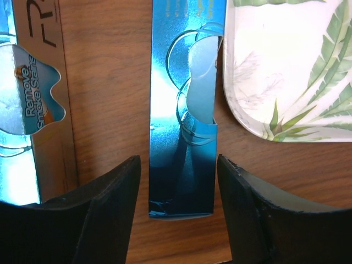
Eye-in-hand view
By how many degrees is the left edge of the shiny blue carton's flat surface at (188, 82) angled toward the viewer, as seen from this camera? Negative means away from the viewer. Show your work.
Normal (right, down, forward): x=0.04, y=0.12, z=-0.99
Result: 5

